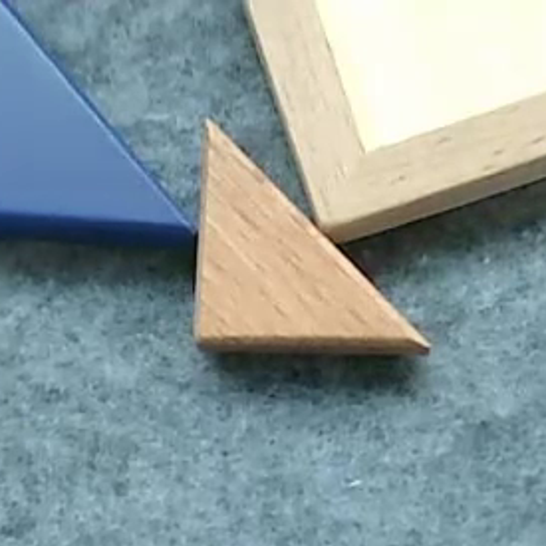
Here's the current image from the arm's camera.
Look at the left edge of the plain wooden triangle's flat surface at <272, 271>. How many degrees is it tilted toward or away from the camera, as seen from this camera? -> away from the camera by 7 deg
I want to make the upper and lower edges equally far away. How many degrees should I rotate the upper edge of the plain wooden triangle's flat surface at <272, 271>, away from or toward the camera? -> turn it toward the camera by 17 deg
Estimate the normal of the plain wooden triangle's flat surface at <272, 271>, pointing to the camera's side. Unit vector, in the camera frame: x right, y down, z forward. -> x=-0.12, y=-0.28, z=-0.95
